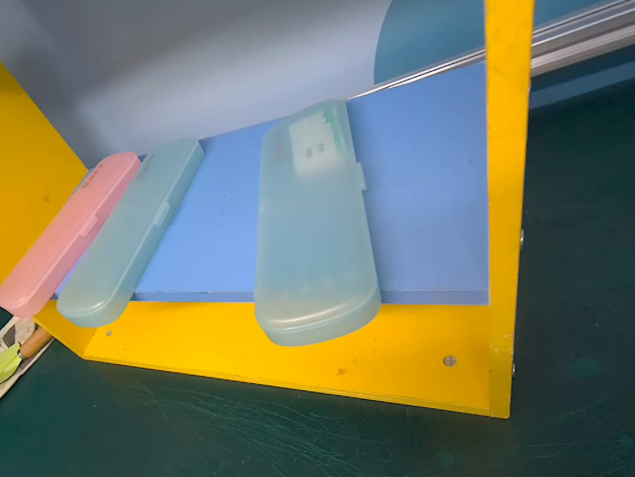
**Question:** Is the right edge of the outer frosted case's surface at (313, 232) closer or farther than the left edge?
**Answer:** Closer.

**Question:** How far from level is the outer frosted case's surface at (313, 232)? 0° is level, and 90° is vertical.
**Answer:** 1 degree.

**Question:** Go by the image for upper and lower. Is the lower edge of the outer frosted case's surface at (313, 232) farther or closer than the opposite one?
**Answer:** Closer.

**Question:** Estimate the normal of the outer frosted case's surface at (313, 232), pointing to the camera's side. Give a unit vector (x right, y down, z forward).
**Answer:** [-0.32, -0.70, -0.64]

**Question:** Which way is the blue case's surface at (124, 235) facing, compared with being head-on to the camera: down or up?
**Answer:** Up.

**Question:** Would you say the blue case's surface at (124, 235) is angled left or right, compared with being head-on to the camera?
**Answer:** Left.

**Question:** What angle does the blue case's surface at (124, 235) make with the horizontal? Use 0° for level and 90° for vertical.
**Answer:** 0 degrees.

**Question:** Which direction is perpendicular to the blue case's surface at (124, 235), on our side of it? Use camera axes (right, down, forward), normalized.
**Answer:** [-0.30, -0.71, -0.64]

